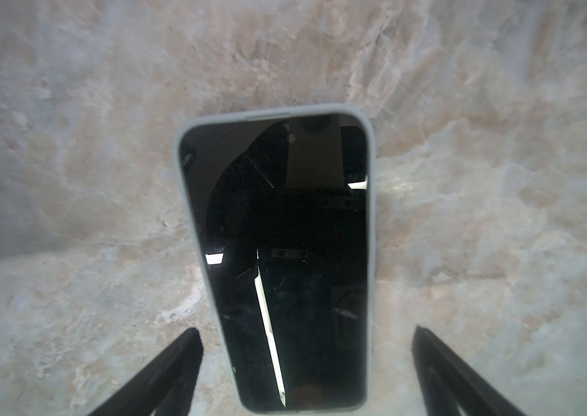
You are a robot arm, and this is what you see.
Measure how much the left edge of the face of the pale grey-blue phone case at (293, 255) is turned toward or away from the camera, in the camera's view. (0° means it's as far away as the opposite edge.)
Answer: away by 5 degrees
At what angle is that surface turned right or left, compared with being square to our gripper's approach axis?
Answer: left by 2 degrees
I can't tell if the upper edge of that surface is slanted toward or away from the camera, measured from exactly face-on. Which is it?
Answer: toward
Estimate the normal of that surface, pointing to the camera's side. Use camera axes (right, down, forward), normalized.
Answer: [-0.08, 0.32, -0.94]
